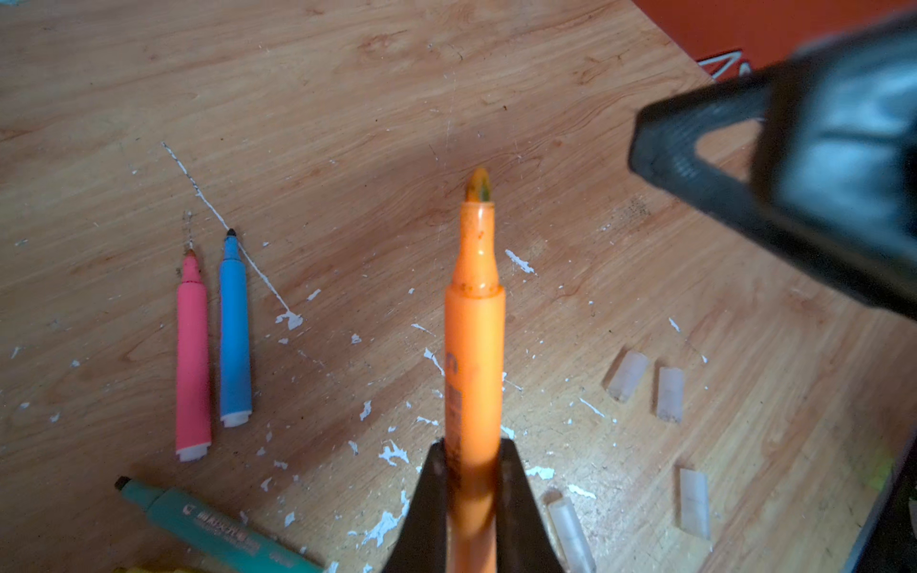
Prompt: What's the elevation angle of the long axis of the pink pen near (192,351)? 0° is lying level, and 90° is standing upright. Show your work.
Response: Ends: upper (192,249); lower (192,460)
Axis, lower to upper (right, down, forward): x=-0.28, y=-0.91, z=0.31
Up: x=0.14, y=-0.35, z=-0.93
Result: 1°.

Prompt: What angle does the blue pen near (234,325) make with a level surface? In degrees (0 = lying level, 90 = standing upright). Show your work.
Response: Ends: upper (231,228); lower (237,425)
Axis, lower to upper (right, down, forward): x=-0.26, y=-0.92, z=0.30
Up: x=0.14, y=-0.35, z=-0.93
Result: 0°.

